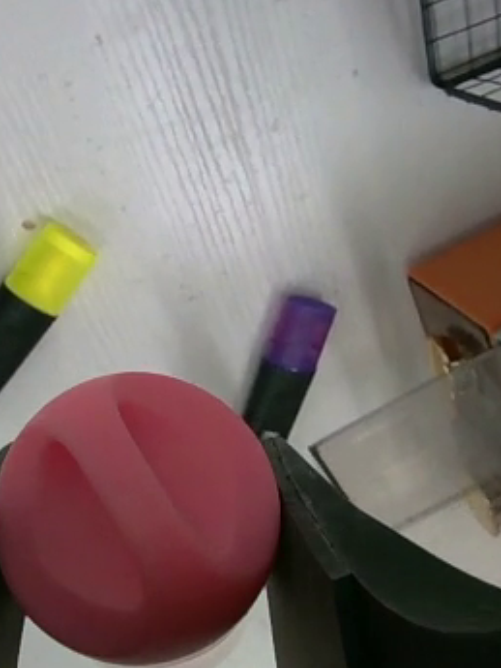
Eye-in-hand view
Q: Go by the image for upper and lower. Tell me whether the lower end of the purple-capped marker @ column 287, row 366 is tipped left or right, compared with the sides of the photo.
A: Left.
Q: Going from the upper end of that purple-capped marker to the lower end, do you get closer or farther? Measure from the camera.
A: Farther.
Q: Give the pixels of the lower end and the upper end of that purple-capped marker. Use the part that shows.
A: column 261, row 434 and column 313, row 297
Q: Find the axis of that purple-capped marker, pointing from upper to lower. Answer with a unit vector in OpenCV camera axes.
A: [-0.31, 0.89, 0.33]
